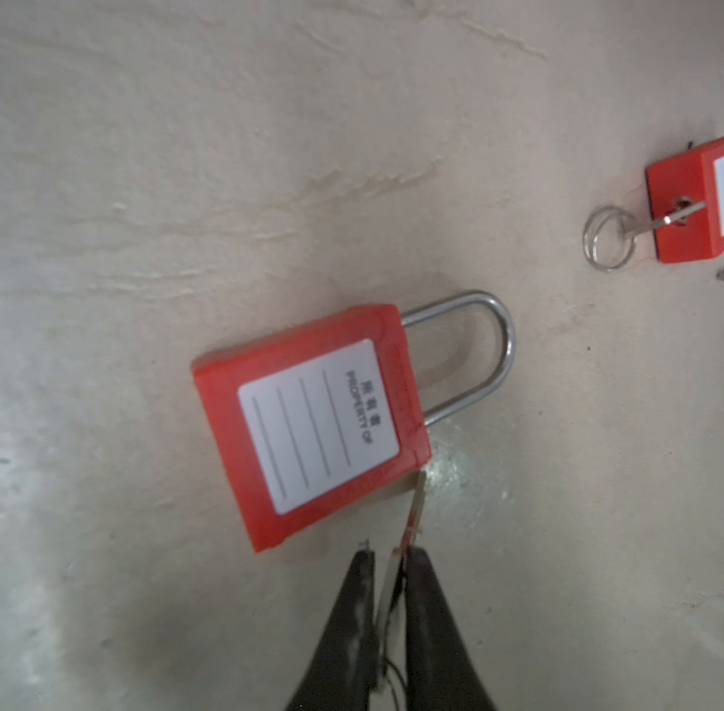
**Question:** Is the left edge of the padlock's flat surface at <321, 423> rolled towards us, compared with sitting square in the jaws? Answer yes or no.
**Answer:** Yes

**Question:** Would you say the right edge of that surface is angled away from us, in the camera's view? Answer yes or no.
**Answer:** Yes

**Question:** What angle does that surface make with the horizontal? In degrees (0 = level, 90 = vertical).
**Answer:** 1 degree

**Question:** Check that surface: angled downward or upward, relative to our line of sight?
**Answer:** Down

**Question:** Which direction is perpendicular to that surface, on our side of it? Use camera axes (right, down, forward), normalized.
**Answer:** [0.40, 0.08, -0.91]

